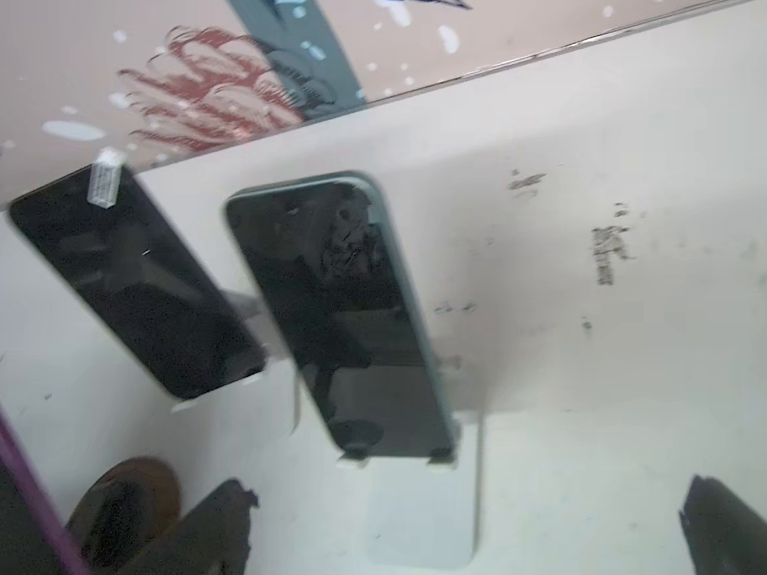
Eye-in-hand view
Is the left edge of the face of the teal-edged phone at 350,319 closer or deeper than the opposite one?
deeper

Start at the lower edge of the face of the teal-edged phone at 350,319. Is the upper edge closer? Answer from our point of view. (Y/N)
Y

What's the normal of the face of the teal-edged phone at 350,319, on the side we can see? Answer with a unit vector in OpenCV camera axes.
[-0.36, 0.56, -0.75]

